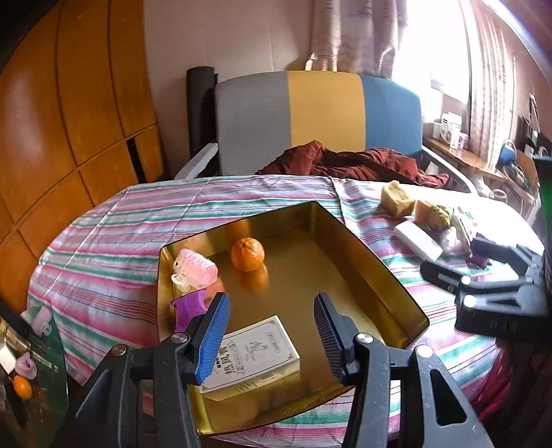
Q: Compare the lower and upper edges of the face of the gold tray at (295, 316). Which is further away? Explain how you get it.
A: Normal (right, down, forward): (-0.07, -0.79, -0.61)
Result: The upper edge
